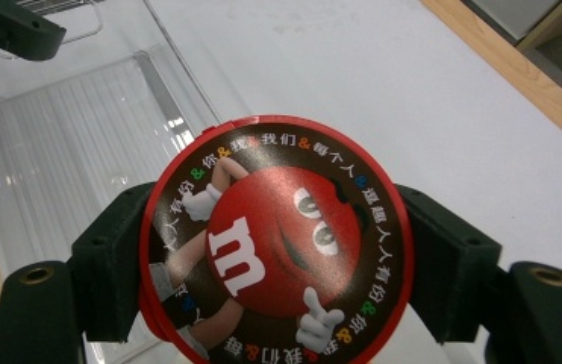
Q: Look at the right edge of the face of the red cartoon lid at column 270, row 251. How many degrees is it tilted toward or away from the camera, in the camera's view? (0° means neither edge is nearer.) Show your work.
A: Normal (right, down, forward): (0.09, -0.15, -0.98)
Result: 3 degrees away
